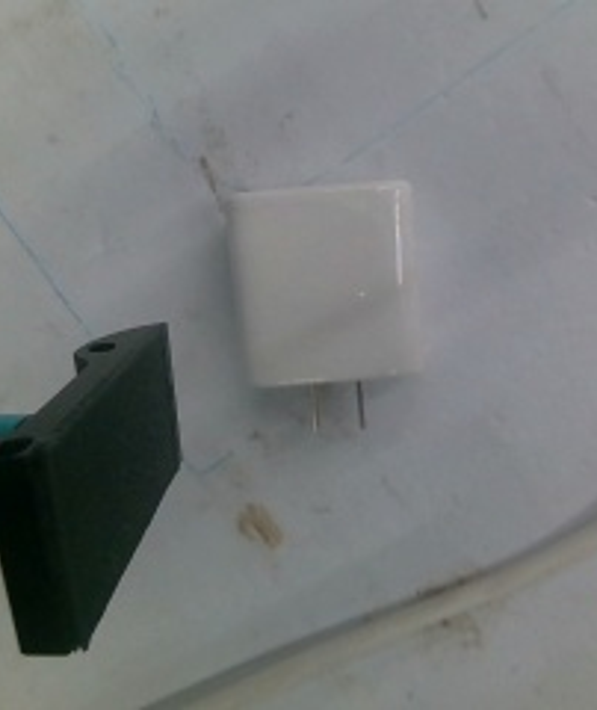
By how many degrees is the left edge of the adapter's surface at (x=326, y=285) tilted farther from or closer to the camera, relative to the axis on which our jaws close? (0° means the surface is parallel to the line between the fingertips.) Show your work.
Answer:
Normal (right, down, forward): [-0.11, 0.13, -0.99]
Line between the fingertips: [1.00, 0.00, -0.10]
Result: 1° farther from the camera.
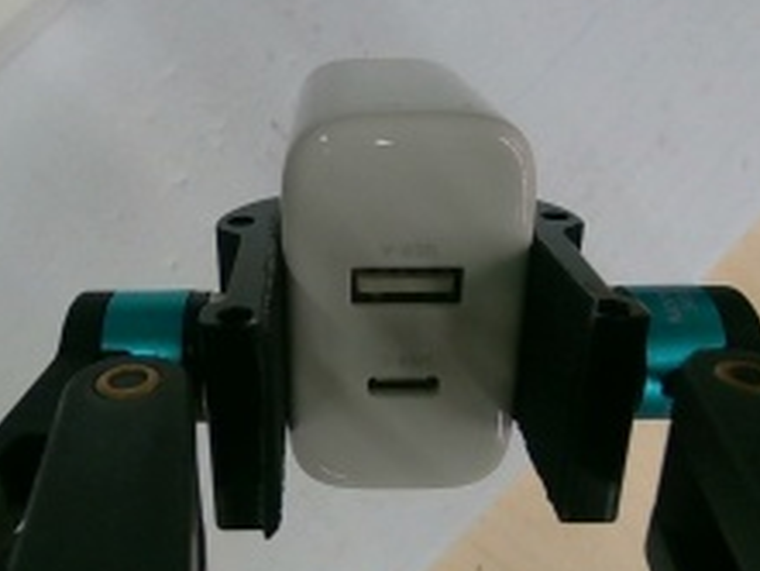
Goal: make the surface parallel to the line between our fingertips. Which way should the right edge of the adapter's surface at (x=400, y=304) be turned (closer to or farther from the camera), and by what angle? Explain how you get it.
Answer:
Normal (right, down, forward): [0.09, 0.34, -0.93]
Line between the fingertips: [1.00, 0.00, 0.09]
Result: Turn it 1° closer to the camera.
